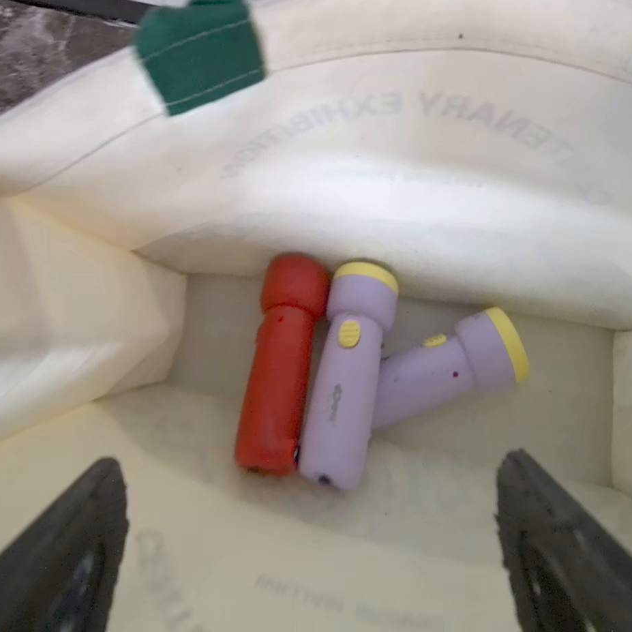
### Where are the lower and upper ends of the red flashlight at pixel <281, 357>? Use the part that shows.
<263, 473> and <297, 254>

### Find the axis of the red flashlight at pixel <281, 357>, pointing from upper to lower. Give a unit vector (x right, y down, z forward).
(-0.13, 0.92, -0.37)

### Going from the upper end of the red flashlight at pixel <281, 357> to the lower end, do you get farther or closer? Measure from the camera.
Closer

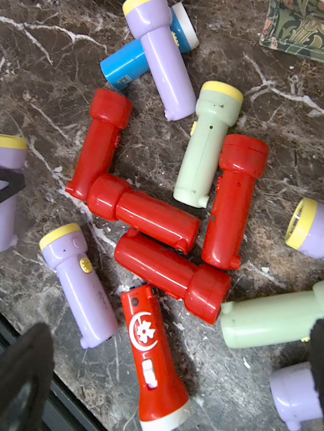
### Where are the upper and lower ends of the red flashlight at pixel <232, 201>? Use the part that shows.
<248, 136> and <216, 267>

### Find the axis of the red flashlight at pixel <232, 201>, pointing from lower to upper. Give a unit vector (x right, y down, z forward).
(0.26, -0.96, -0.11)

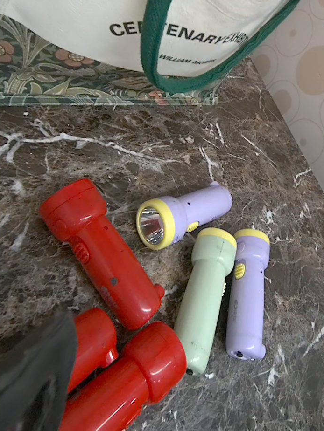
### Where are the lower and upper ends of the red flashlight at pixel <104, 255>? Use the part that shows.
<148, 321> and <61, 189>

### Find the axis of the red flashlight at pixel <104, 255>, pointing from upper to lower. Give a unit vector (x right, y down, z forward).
(0.58, 0.82, 0.03)

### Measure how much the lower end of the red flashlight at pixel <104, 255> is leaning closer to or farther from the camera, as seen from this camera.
Farther by 1 degree

